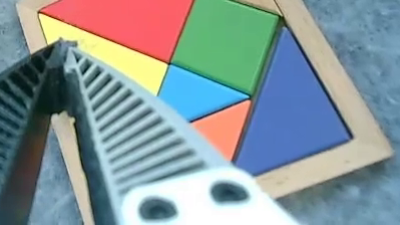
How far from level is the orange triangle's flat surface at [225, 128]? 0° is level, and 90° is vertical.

4 degrees.

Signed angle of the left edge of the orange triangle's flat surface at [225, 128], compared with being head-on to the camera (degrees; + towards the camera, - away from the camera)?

4

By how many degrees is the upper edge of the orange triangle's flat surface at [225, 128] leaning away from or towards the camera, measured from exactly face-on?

0 degrees.

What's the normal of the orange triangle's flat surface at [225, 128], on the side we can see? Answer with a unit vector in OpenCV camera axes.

[0.02, -0.03, -1.00]

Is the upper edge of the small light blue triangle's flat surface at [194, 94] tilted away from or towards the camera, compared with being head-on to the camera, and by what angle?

5 degrees away from the camera.

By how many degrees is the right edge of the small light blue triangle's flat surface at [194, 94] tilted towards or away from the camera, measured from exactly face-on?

2 degrees towards the camera.

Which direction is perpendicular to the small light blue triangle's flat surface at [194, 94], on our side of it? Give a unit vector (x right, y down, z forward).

[-0.02, -0.06, -1.00]

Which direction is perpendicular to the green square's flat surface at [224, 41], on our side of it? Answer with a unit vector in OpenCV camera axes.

[-0.02, -0.06, -1.00]

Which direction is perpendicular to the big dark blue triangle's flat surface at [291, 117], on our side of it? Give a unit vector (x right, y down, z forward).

[0.00, -0.05, -1.00]

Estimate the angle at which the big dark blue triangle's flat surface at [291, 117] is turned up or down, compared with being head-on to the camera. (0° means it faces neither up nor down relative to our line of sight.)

3 degrees up.

